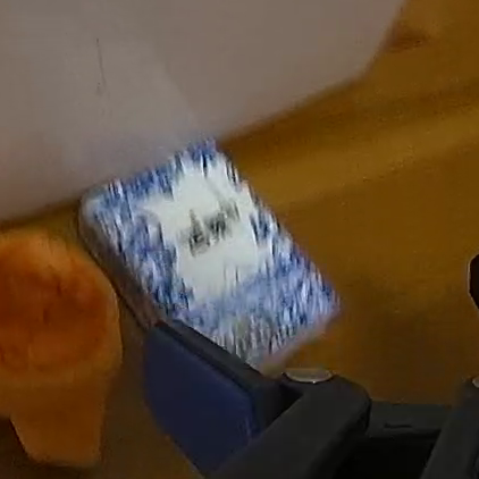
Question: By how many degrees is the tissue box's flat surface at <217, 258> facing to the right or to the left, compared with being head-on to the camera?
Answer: To the right by 18°.

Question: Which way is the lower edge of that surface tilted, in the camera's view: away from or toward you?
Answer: Toward me.

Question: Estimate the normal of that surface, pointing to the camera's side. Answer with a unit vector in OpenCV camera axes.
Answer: x=0.28, y=-0.54, z=-0.79

